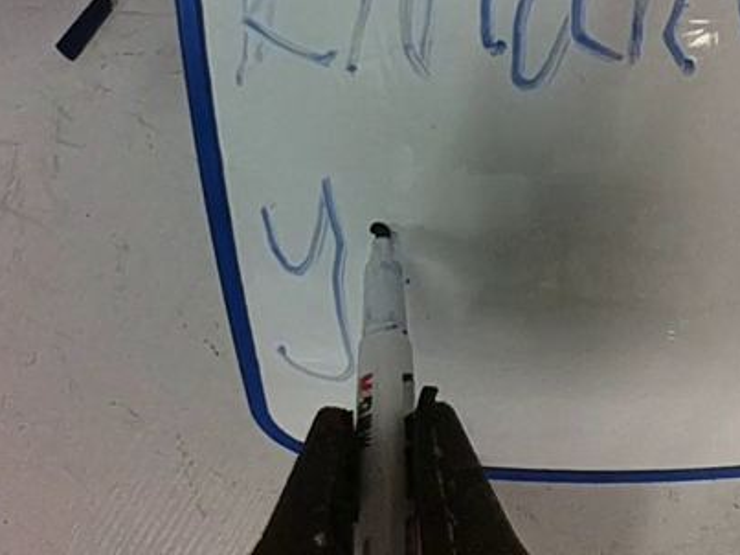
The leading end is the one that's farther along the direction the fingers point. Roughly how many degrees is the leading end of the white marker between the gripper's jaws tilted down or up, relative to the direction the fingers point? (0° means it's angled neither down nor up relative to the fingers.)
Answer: down by 5 degrees
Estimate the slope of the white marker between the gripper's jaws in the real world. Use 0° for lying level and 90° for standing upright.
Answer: 35 degrees
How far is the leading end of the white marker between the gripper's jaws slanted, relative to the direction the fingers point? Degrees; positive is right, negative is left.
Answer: 1
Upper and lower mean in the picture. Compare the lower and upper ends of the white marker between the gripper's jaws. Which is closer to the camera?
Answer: lower
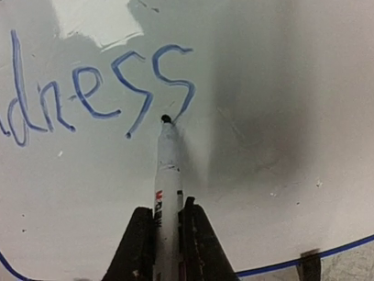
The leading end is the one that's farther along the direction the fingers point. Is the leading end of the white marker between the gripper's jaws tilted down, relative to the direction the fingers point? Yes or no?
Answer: yes
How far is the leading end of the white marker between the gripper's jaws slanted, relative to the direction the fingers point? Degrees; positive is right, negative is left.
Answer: 1
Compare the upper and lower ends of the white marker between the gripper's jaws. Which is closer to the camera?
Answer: lower
